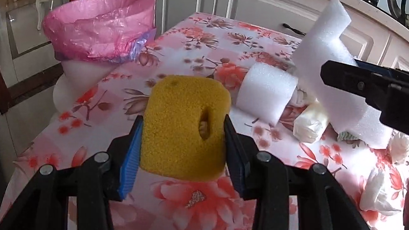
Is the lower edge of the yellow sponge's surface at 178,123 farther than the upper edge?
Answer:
No.
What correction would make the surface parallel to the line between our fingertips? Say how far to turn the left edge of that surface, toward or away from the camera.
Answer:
Turn it toward the camera by 2°.
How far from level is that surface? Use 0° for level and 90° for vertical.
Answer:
19°.
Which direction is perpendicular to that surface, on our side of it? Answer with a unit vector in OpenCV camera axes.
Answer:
x=0.07, y=-0.43, z=-0.90
